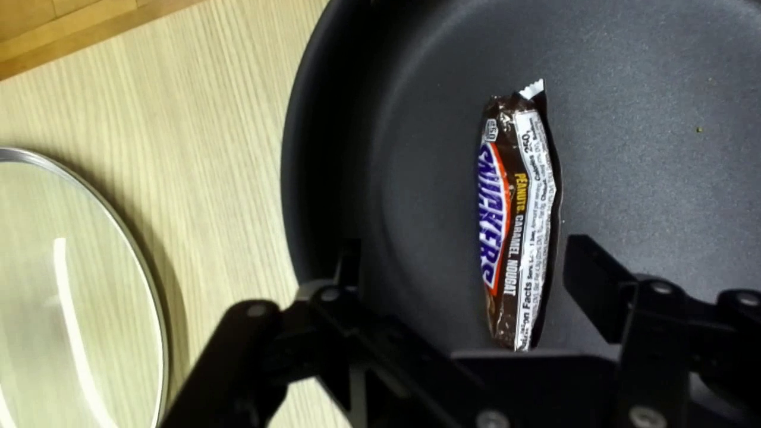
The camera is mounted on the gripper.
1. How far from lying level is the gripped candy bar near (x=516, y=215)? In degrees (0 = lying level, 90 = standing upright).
3°
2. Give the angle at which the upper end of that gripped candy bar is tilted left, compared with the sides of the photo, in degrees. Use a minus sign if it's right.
-1
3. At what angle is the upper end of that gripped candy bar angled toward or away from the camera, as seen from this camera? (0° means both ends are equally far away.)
Toward the camera by 4°
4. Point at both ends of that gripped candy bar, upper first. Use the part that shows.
(x=519, y=81) and (x=514, y=350)
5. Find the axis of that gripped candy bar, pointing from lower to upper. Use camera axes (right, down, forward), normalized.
(0.00, -1.00, -0.07)
